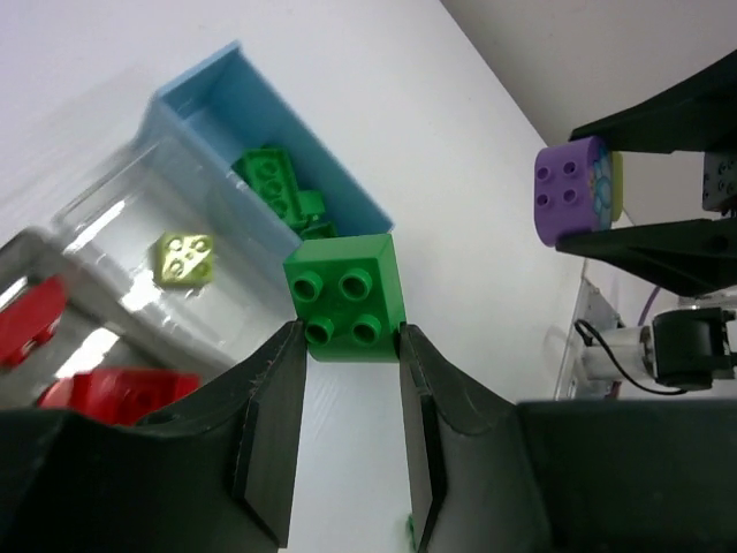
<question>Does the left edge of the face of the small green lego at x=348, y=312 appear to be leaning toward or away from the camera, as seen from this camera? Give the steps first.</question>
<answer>Normal (right, down, forward): x=-0.20, y=0.45, z=-0.87
Result: Away.</answer>
